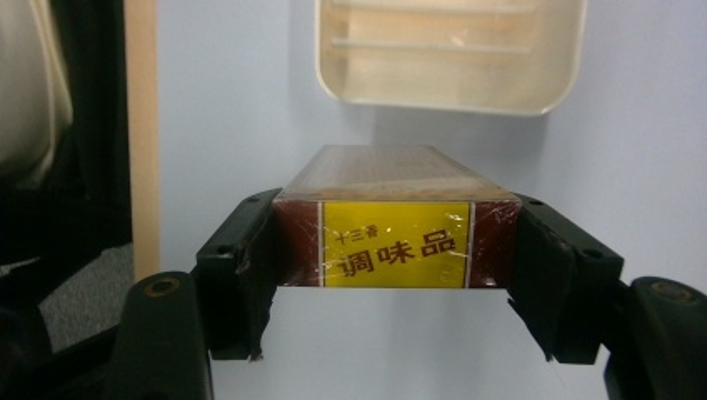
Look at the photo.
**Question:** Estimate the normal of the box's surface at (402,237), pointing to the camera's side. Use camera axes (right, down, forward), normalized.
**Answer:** (-0.01, 0.28, -0.96)

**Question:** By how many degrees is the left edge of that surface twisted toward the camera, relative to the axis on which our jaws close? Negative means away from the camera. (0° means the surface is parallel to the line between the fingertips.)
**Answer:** -1

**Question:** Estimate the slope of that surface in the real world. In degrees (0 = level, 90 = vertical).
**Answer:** 5°

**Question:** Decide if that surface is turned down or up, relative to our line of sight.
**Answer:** down

